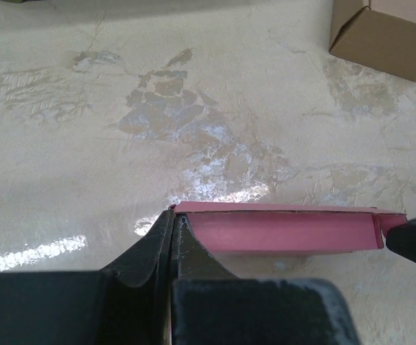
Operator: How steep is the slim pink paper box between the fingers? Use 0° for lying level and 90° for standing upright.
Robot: 4°
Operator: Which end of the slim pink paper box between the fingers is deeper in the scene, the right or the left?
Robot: right
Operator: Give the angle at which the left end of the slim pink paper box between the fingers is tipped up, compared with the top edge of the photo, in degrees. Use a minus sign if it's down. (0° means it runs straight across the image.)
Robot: 1
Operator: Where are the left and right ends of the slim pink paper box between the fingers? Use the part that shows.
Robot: [174, 226] and [408, 232]
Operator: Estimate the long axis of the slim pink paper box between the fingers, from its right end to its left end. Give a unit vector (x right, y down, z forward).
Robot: (-0.97, -0.06, -0.25)
